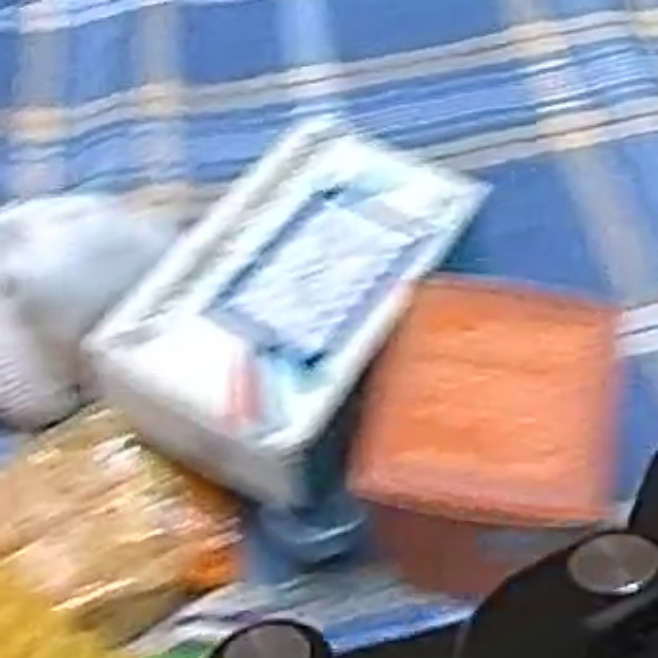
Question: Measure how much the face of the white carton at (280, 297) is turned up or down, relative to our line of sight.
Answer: Up by 45°

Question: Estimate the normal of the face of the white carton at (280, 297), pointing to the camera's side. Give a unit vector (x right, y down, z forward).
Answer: (-0.01, -0.69, -0.72)

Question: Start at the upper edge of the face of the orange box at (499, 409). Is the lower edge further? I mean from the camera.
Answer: No

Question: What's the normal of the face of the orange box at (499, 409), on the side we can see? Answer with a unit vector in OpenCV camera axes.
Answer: (-0.15, -0.56, -0.81)

